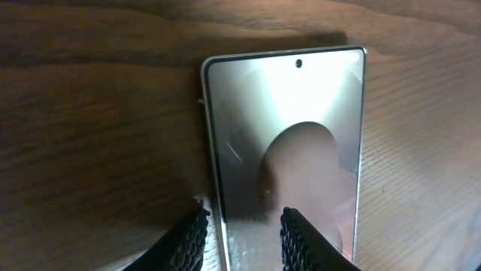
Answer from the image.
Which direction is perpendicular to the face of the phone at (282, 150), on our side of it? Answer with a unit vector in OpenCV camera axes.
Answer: [0.48, 0.23, -0.85]
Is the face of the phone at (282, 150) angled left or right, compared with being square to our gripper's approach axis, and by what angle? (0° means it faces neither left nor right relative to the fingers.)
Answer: right by 30°
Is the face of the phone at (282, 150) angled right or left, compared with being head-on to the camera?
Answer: right
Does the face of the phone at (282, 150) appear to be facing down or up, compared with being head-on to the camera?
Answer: down
